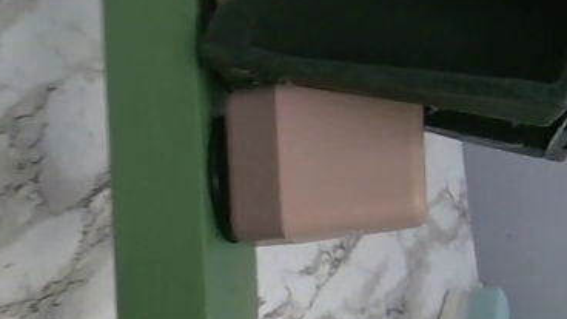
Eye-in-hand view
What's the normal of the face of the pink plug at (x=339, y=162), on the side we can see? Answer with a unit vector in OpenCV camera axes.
x=-0.03, y=-0.15, z=-0.99
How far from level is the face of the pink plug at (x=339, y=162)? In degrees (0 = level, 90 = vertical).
59°
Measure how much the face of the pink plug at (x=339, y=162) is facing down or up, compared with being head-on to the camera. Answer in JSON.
{"direction": "up", "degrees": 8}
